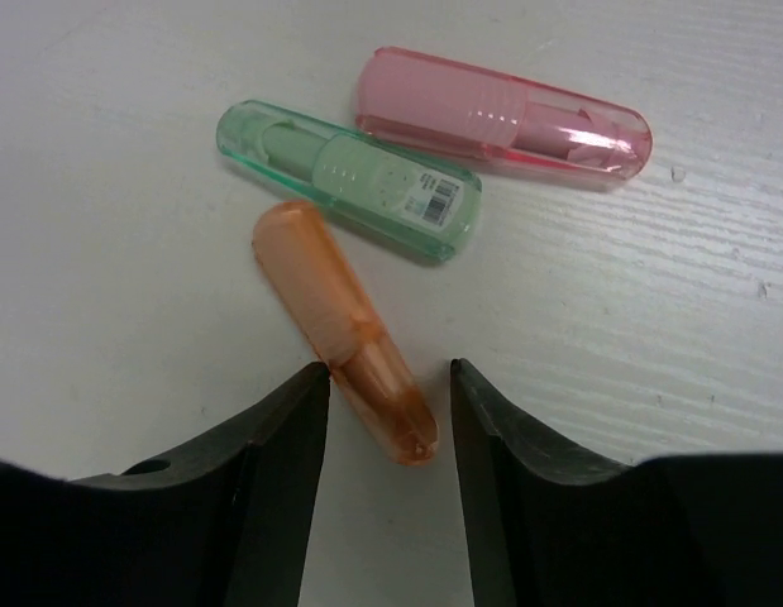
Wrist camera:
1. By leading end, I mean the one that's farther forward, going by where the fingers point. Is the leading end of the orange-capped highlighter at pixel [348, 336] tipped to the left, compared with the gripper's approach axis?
yes
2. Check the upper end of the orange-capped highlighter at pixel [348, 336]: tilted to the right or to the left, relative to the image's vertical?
to the left
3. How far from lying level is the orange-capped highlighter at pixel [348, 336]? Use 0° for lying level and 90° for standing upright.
1 degree
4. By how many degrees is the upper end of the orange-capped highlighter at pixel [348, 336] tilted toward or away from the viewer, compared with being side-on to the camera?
5 degrees away from the viewer
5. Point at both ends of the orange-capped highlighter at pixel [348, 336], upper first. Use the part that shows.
[271, 208] and [425, 462]
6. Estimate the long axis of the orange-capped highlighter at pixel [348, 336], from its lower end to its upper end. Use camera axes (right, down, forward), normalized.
[-0.52, -0.85, 0.09]
